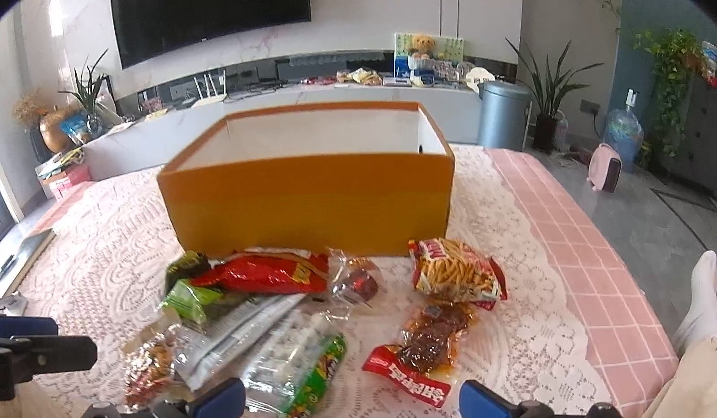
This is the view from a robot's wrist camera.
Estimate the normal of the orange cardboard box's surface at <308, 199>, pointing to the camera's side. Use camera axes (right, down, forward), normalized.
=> [-0.02, 0.52, -0.86]
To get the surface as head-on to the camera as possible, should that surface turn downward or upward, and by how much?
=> Turn it 30 deg up.
